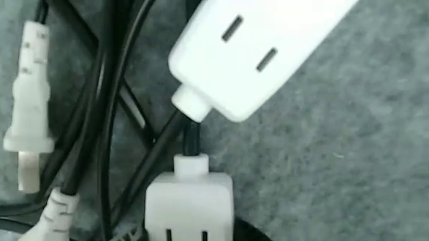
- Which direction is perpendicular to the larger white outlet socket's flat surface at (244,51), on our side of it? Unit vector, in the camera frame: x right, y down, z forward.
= x=-0.12, y=0.22, z=-0.97
